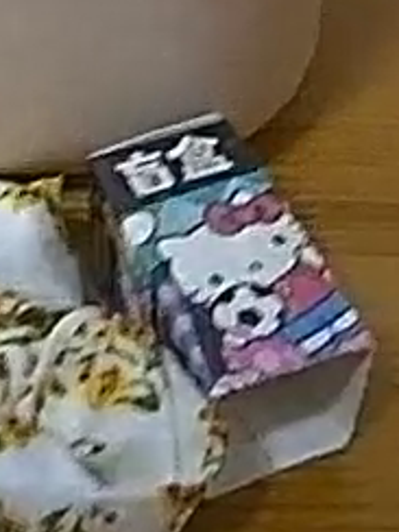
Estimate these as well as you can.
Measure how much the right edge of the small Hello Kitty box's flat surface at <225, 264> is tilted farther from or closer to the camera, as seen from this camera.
1 degree closer
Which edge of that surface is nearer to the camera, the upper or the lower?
Lower
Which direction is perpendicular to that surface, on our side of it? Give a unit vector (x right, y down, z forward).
[-0.03, -0.66, -0.75]
